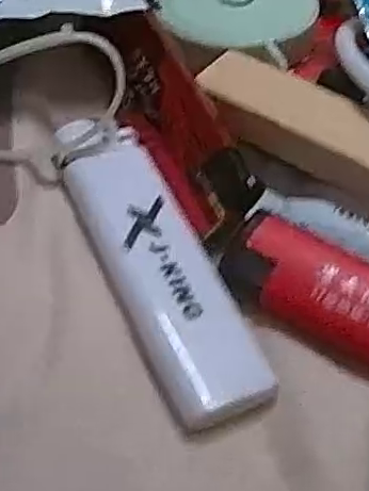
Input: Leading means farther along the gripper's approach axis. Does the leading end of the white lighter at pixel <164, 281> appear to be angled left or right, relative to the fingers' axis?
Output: Left
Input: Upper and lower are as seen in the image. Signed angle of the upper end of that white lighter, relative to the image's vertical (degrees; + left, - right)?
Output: 28
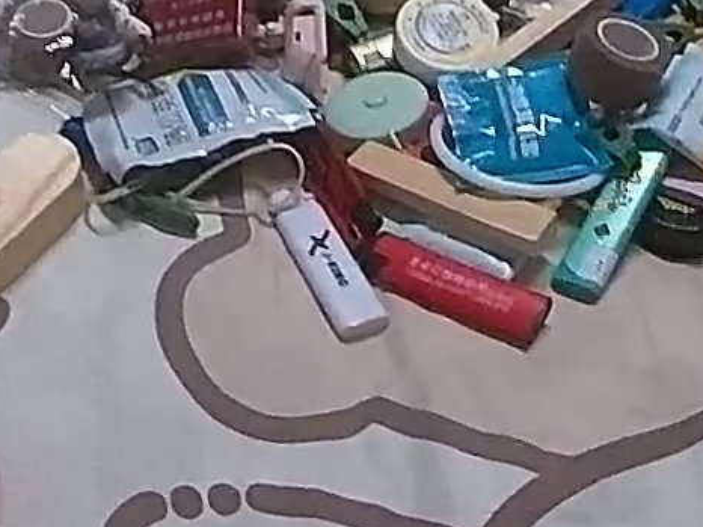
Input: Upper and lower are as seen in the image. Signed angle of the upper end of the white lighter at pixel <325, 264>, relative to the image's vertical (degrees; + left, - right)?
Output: 31
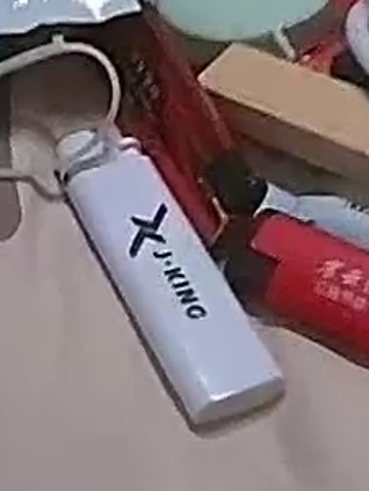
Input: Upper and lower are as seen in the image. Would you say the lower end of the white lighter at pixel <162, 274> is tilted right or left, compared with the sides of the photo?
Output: Right
